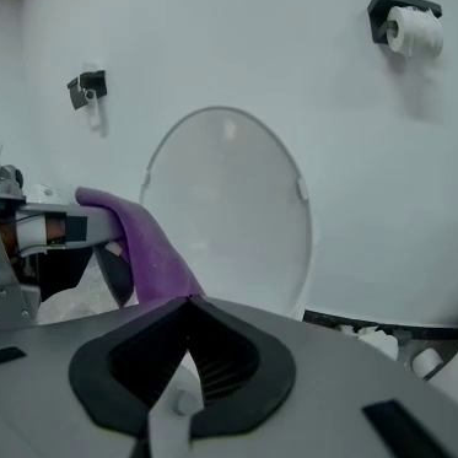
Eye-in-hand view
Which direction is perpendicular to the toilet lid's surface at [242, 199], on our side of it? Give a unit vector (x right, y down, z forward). (-0.38, 0.41, -0.83)
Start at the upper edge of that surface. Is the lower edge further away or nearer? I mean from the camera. further away
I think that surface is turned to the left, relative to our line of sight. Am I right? yes
